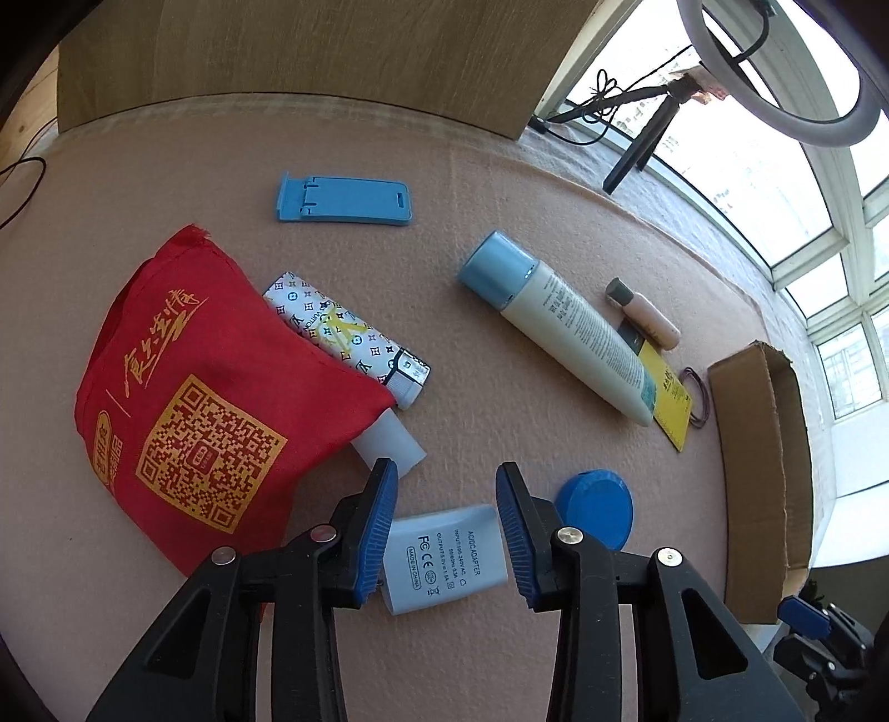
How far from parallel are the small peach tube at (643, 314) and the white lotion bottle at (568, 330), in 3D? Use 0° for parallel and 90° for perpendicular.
6 degrees
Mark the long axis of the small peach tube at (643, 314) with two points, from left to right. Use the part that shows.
(608, 284) and (676, 345)
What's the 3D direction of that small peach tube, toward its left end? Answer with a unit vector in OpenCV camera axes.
x=-0.83, y=-0.56, z=0.00
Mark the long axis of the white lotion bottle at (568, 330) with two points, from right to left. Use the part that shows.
(655, 417) and (474, 250)
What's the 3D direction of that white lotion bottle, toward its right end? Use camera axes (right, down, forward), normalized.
x=0.79, y=0.61, z=0.09
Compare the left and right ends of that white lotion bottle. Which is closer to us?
left
